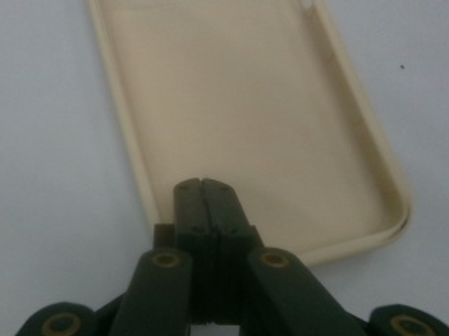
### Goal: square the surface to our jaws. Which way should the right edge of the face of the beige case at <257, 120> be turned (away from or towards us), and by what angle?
Turn it 3 degrees away from us.

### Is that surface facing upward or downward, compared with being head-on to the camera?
Upward.

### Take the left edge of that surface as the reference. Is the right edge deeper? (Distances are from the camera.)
Yes.

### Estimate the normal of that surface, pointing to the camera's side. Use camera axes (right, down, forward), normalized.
x=0.12, y=-0.26, z=-0.96

